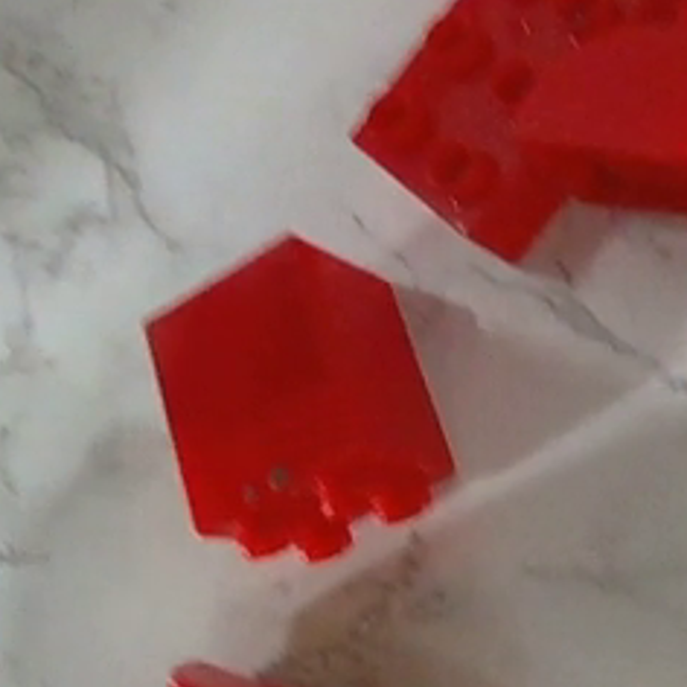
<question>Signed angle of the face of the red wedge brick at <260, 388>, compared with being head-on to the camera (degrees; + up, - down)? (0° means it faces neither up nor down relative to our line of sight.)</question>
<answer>12</answer>
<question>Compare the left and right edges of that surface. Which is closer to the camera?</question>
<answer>Right.</answer>
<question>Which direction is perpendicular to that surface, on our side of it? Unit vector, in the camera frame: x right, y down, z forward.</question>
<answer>x=-0.52, y=-0.21, z=-0.83</answer>
